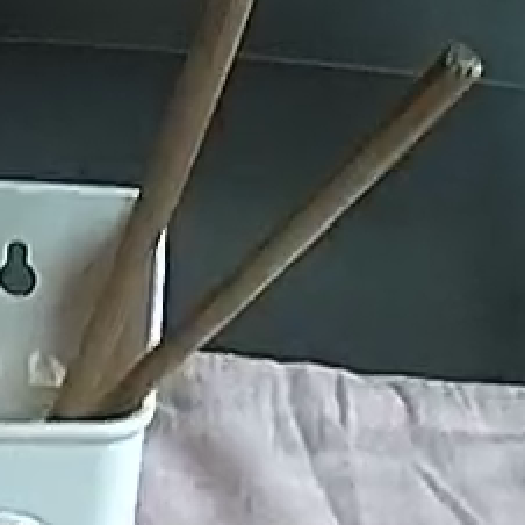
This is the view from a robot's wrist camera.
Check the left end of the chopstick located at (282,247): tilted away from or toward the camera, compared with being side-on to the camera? away from the camera
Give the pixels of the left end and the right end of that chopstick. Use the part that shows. (80,435) and (478,55)
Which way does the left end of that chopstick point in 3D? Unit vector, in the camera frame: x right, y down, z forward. x=-0.62, y=0.57, z=0.54
